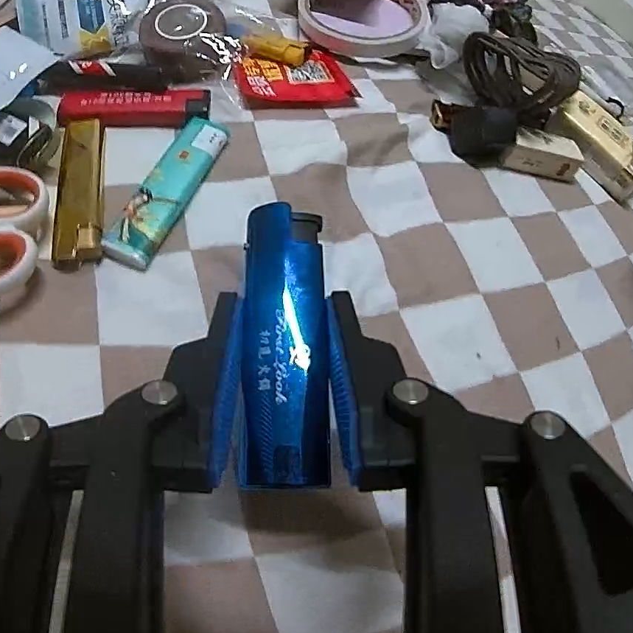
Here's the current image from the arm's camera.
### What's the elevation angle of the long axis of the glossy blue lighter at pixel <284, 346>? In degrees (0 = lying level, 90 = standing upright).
6 degrees

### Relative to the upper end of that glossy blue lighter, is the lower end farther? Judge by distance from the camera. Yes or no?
no

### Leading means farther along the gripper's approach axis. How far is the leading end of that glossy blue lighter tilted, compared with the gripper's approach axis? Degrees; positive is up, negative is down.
40

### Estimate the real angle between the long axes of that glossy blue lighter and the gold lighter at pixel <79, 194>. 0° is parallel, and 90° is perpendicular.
15 degrees

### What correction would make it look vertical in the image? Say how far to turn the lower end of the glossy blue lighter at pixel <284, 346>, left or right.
0 degrees

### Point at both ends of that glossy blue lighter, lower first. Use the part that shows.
<282, 488> and <285, 202>

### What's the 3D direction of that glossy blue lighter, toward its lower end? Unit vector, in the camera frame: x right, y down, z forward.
[0.03, 0.95, -0.32]

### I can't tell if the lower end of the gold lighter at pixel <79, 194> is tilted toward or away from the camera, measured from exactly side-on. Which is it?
toward

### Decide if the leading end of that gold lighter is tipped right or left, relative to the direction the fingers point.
left

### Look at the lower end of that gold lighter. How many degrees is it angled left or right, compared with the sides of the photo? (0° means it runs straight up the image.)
5 degrees left

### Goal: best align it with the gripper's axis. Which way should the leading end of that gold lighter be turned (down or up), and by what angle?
turn it 34 degrees down

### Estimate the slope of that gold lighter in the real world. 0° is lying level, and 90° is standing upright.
2 degrees

